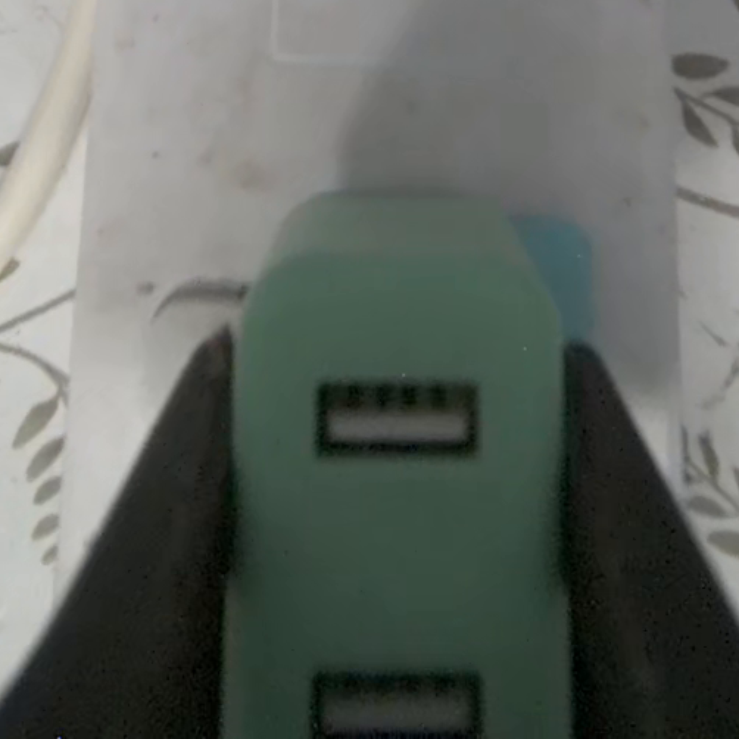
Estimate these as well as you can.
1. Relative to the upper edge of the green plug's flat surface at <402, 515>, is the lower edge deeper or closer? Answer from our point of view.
deeper
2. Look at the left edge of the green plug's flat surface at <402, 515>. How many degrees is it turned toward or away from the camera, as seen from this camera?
2° toward the camera
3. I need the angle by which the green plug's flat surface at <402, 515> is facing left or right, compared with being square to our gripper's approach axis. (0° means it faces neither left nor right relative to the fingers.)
2° right
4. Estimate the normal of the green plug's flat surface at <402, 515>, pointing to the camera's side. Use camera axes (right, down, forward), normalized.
(0.00, 0.33, -0.94)
